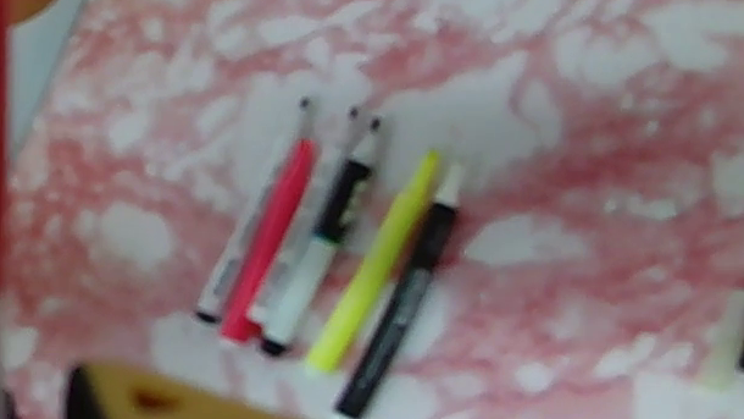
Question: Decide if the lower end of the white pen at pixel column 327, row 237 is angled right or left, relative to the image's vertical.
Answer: left

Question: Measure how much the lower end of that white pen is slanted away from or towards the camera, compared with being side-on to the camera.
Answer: 6 degrees towards

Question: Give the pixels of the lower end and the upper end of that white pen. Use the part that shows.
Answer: column 266, row 353 and column 380, row 117

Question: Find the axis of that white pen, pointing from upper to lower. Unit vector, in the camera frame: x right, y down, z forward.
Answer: [-0.41, 0.90, -0.16]

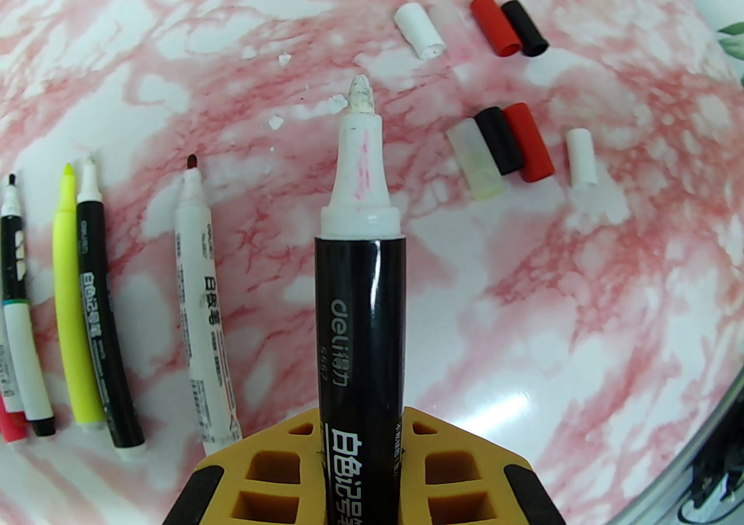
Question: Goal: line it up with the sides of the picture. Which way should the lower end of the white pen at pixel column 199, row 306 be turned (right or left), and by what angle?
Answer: turn it 6 degrees left

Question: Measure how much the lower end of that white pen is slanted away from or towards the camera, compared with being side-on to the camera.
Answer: 6 degrees towards

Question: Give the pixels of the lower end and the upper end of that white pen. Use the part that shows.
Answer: column 225, row 453 and column 192, row 154

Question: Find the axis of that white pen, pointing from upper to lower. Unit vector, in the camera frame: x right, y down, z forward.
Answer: [0.16, 0.98, -0.14]

